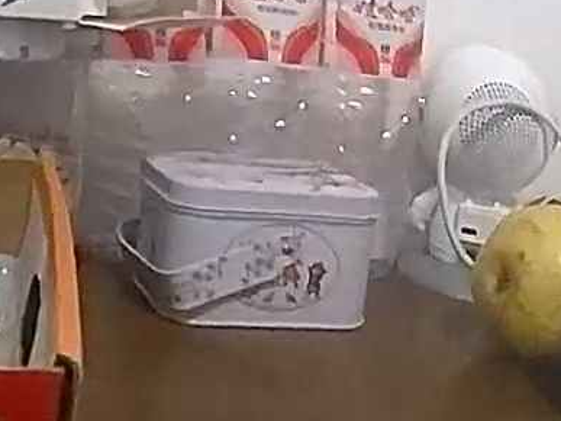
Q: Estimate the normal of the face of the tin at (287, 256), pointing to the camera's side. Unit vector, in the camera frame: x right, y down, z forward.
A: x=0.42, y=0.17, z=-0.89
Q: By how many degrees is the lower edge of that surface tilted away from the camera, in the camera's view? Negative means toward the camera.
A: 13
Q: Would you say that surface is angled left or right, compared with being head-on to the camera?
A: Right
